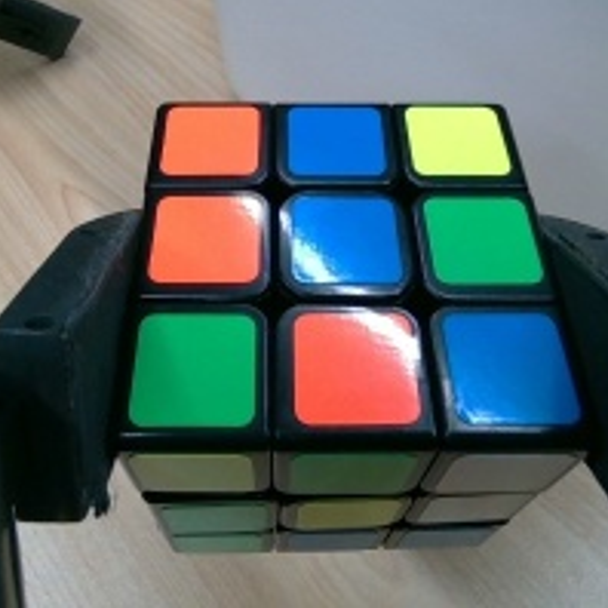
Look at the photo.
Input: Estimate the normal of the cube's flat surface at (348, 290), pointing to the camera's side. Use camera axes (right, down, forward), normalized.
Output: [0.03, -0.48, -0.88]
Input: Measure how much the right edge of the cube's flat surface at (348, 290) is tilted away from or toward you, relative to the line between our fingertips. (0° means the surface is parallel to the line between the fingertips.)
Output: 0 degrees.
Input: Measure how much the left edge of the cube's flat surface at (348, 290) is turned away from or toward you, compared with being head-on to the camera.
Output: 6 degrees toward.
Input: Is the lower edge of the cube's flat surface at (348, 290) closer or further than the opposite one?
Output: Closer.
